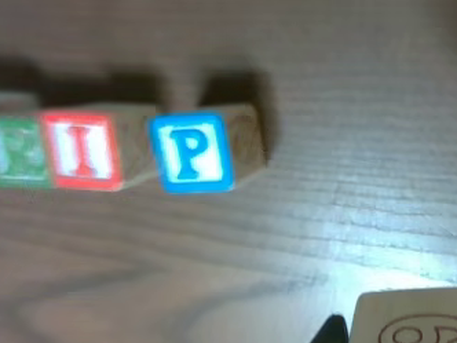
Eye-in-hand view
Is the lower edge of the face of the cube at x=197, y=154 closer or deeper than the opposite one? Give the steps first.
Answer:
Normal (right, down, forward): x=-0.46, y=0.28, z=-0.84
Result: deeper
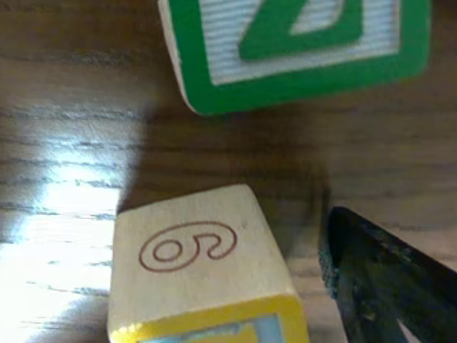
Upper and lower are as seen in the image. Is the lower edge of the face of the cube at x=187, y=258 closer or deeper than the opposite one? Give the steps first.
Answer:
Normal (right, down, forward): x=-0.17, y=-0.82, z=-0.55
Result: closer
